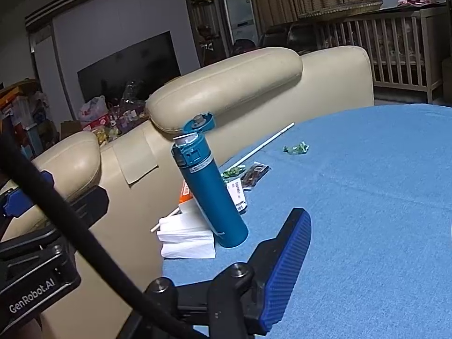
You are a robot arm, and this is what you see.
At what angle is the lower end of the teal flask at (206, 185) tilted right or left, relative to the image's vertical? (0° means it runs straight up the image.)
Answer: 26 degrees right
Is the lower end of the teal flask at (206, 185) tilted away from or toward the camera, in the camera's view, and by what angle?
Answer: 27 degrees away
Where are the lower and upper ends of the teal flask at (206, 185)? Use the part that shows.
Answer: (239, 244) and (179, 123)
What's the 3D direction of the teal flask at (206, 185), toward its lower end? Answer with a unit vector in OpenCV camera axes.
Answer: (0.37, 0.83, 0.41)
